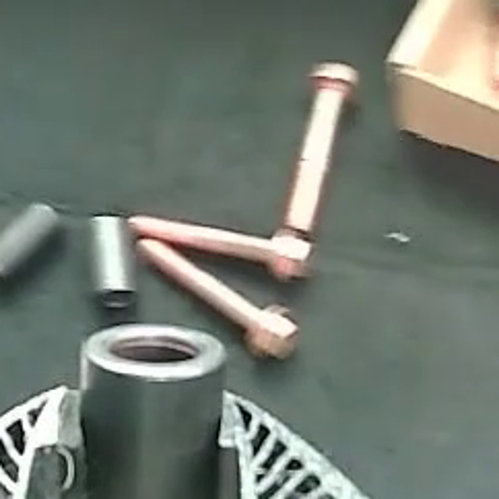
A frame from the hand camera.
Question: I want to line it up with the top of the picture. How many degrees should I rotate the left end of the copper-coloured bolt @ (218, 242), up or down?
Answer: turn it down by 12 degrees

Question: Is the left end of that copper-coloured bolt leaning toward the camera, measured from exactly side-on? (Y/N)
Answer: N

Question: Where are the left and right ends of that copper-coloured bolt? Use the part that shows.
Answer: (128, 223) and (309, 261)

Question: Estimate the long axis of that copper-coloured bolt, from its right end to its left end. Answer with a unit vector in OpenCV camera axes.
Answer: (-0.93, -0.20, 0.32)

